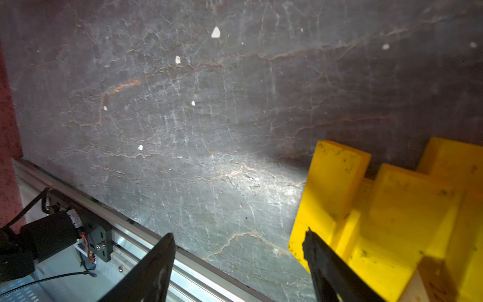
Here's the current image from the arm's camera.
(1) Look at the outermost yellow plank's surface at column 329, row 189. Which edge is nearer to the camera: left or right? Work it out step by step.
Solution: Normal (right, down, forward): (-0.85, -0.03, -0.53)
Result: right
